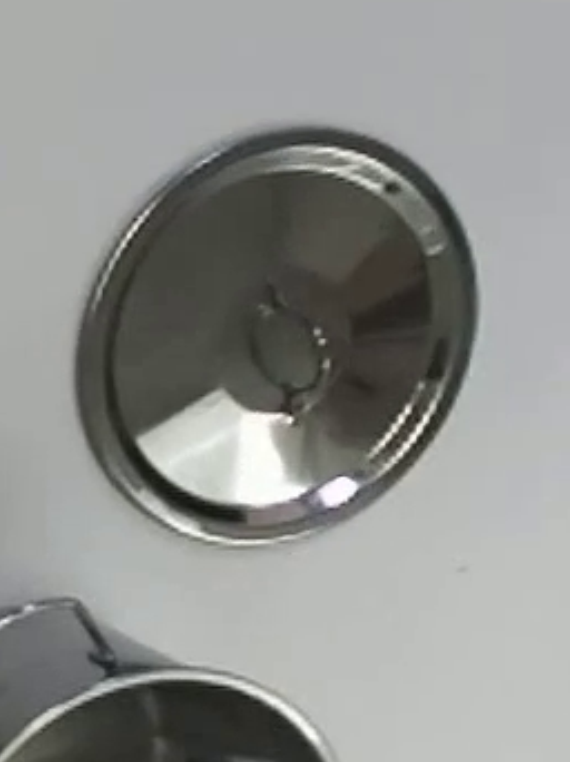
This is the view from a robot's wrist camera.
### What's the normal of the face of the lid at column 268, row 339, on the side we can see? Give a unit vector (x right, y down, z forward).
(0.52, 0.08, -0.85)

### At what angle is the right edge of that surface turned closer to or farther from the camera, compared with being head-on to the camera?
31° farther.

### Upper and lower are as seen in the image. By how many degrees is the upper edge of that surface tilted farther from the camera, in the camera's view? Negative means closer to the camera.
-4

